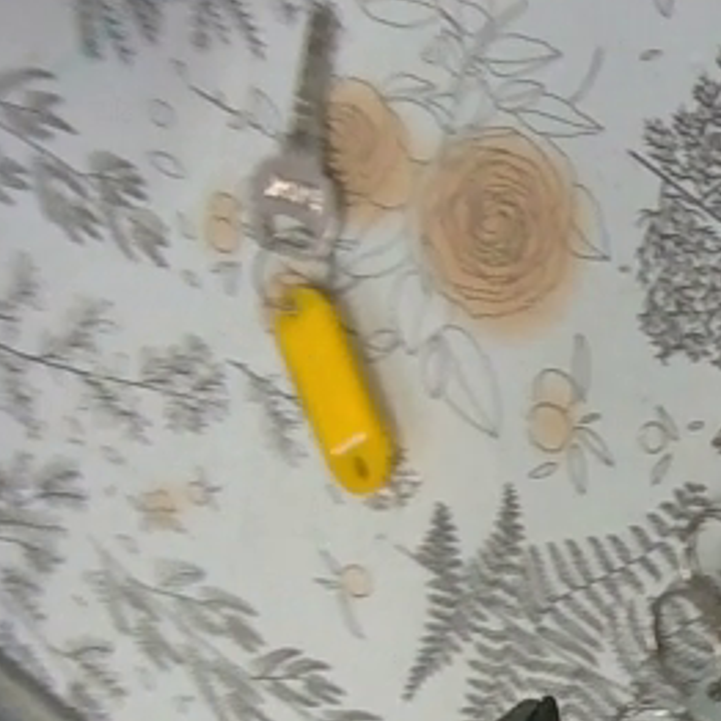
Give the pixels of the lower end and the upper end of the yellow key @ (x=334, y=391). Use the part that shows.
(x=376, y=490) and (x=291, y=288)
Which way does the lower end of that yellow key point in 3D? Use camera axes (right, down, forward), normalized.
x=0.35, y=0.92, z=-0.20
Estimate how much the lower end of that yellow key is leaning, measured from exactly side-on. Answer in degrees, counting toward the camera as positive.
11
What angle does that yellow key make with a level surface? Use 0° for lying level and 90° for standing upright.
3°
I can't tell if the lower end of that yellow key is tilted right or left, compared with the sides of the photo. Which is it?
right
